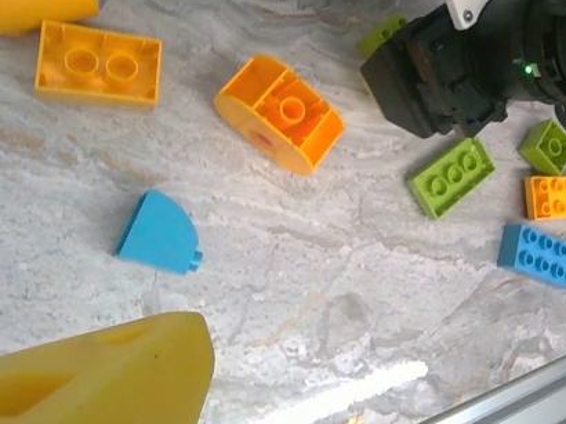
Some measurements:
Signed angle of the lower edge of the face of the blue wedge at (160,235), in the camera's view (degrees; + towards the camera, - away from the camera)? 2
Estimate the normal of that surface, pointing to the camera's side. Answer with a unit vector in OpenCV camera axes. [0.31, -0.07, -0.95]
